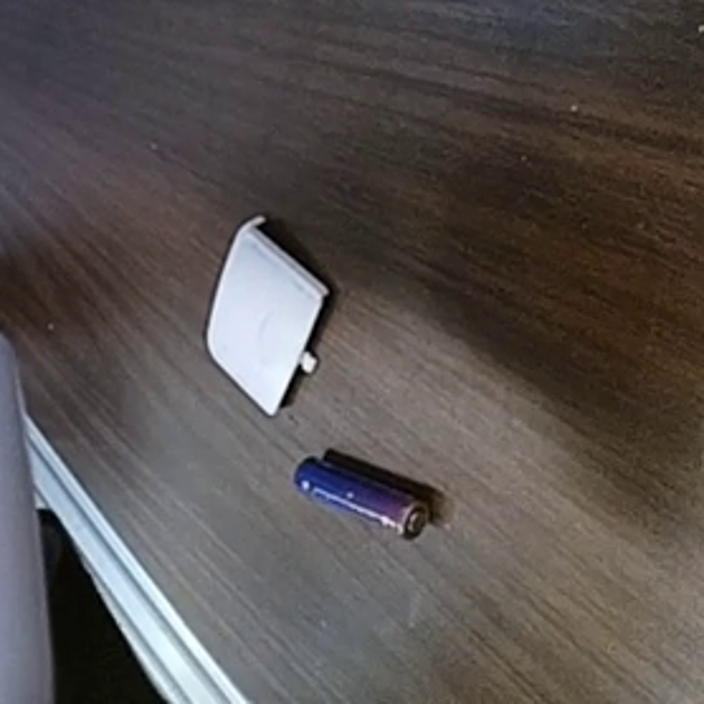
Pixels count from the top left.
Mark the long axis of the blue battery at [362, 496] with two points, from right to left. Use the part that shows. [428, 522] and [297, 470]
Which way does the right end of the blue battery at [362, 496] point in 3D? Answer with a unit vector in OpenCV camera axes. (0.72, 0.17, -0.68)
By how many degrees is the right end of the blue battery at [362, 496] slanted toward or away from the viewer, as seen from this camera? toward by 39 deg
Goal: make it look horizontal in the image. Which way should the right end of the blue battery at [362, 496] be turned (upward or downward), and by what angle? turn it up by 22 deg
